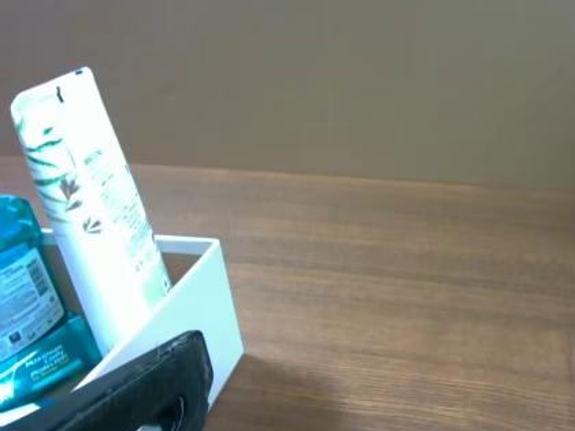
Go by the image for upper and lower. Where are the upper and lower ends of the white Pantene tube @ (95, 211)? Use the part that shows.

(47, 71) and (140, 340)

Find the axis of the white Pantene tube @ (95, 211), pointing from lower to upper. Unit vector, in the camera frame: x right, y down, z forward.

[-0.15, -0.91, -0.38]

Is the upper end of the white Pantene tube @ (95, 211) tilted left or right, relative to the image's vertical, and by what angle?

left by 19°

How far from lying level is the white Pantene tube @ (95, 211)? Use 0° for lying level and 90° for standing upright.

84°

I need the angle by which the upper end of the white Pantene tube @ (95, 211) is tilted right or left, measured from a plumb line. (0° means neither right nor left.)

0°

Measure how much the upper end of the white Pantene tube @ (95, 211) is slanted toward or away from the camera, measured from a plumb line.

away by 6°

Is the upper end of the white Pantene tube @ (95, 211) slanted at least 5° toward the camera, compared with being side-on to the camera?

yes

